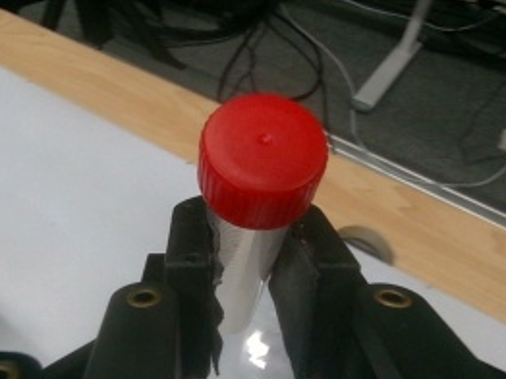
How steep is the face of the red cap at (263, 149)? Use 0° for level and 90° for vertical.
10 degrees

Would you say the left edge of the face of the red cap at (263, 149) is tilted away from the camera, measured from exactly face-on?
No

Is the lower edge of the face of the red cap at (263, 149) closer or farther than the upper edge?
Closer

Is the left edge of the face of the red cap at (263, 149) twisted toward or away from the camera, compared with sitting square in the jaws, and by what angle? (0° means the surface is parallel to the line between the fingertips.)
0 degrees

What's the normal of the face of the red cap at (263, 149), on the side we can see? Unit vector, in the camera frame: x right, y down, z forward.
x=0.12, y=-0.49, z=-0.86

